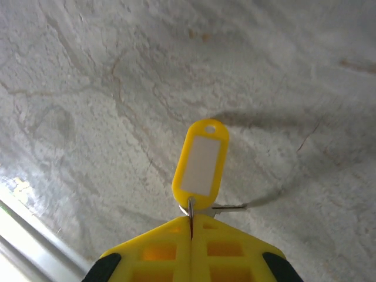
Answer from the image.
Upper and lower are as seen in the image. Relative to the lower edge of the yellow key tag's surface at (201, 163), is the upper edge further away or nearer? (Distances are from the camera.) Further away.
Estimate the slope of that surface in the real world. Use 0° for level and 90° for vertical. 34°.
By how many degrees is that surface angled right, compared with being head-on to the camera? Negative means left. 4
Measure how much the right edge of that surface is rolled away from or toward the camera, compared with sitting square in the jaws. 2° away from the camera.
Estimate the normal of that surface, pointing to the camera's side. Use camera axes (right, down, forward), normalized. [0.01, -0.35, -0.94]
